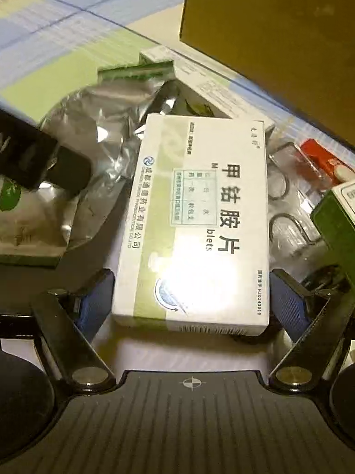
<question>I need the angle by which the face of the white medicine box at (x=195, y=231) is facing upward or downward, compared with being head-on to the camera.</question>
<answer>27° up</answer>
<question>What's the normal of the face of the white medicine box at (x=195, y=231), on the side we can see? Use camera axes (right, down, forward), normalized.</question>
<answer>x=-0.02, y=-0.44, z=-0.90</answer>
